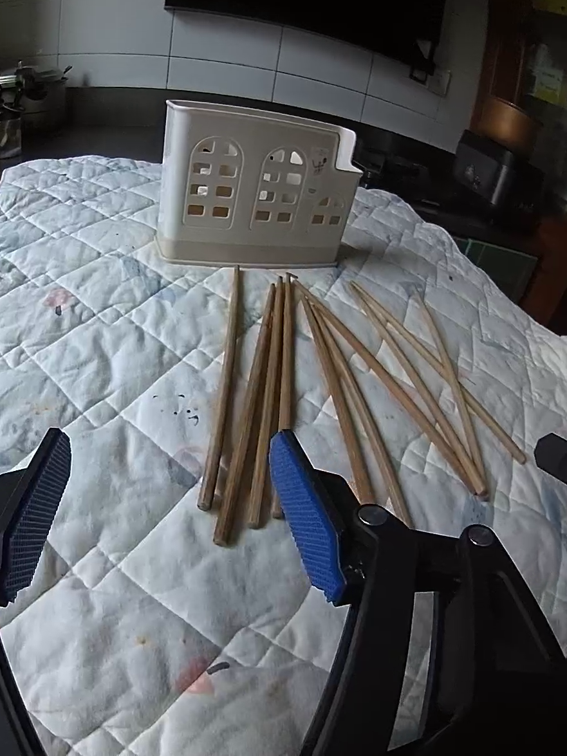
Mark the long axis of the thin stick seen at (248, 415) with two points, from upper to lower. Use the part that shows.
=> (272, 284) and (218, 545)
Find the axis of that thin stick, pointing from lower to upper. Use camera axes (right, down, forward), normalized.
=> x=0.07, y=-0.67, z=0.74
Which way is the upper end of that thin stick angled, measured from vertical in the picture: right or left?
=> Right.
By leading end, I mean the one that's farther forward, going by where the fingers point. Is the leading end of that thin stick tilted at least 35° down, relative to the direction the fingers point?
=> No.
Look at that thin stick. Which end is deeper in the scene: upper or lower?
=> Upper.
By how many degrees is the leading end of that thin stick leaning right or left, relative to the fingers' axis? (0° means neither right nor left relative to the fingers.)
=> 18° right.
